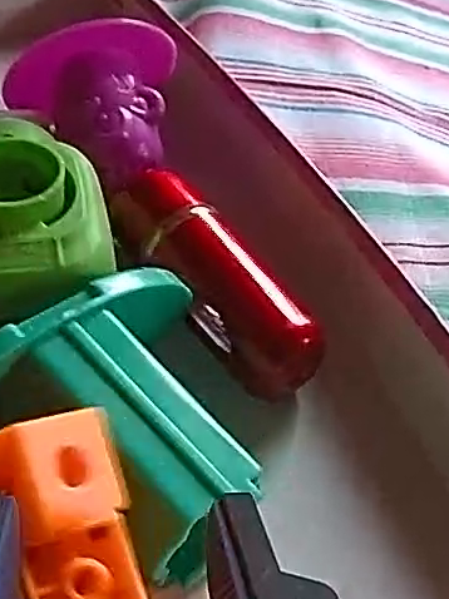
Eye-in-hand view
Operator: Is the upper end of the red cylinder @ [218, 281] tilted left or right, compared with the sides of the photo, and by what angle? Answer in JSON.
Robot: {"direction": "left", "degrees": 39}
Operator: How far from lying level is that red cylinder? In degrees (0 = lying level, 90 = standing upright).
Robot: 5°
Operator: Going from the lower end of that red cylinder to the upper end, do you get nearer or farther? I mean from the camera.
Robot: farther
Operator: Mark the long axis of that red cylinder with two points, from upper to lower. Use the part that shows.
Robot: [133, 178] and [300, 386]
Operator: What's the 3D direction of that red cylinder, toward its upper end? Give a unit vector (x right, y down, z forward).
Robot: [-0.57, -0.72, 0.39]
